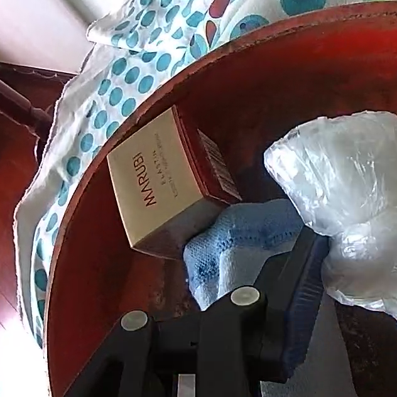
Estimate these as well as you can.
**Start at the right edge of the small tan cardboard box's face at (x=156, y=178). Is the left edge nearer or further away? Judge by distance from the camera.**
Further away.

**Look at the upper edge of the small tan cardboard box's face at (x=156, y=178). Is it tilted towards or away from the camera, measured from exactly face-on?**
Away.

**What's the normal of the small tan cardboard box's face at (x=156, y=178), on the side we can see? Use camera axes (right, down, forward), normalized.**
(-0.53, -0.21, -0.82)

